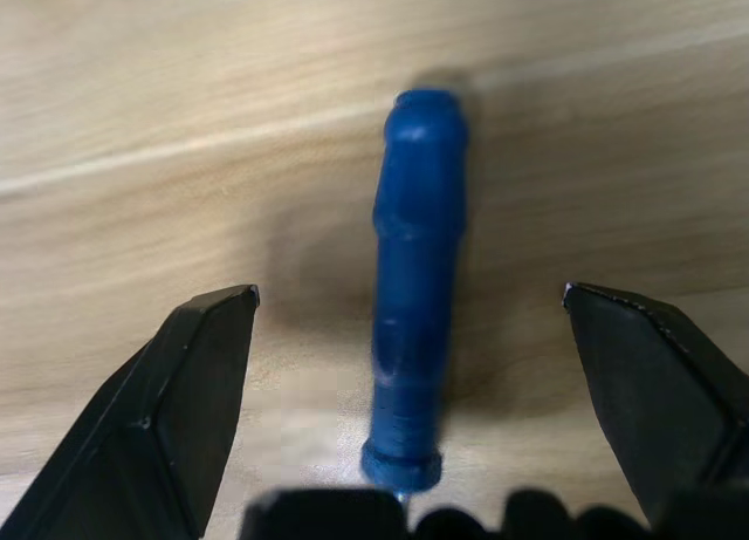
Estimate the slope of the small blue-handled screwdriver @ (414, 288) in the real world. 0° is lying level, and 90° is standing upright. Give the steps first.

Ends: lower (397, 496); upper (429, 89)
Axis, upper to lower (right, down, forward): x=-0.07, y=0.99, z=0.07
Up: x=-0.18, y=-0.03, z=-0.98
Result: 5°.

